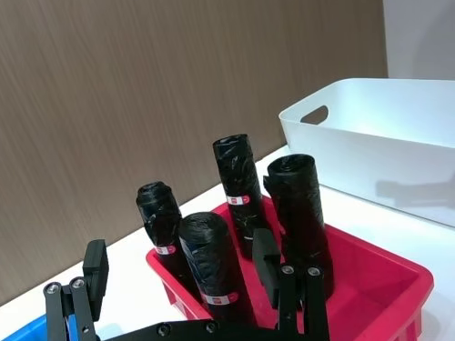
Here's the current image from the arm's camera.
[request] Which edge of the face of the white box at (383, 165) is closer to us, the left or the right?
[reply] right
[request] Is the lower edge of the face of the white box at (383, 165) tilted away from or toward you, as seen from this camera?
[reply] away
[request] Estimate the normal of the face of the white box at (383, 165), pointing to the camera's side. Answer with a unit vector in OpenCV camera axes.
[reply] (-0.74, 0.51, -0.44)
